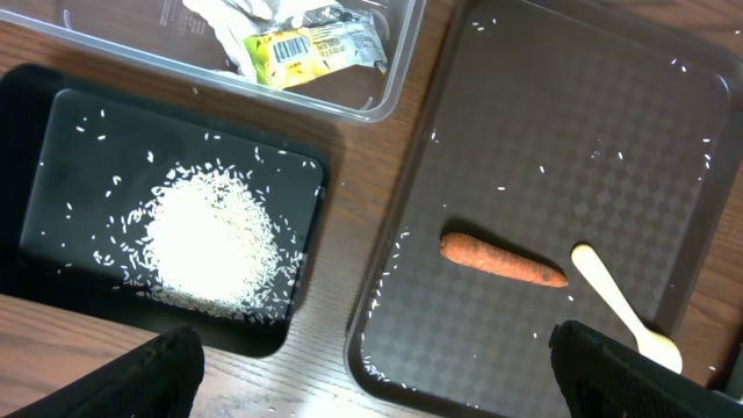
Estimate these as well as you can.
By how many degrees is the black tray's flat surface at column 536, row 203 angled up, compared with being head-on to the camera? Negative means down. -3
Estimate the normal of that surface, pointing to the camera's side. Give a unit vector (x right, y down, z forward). (0.03, 0.06, -1.00)
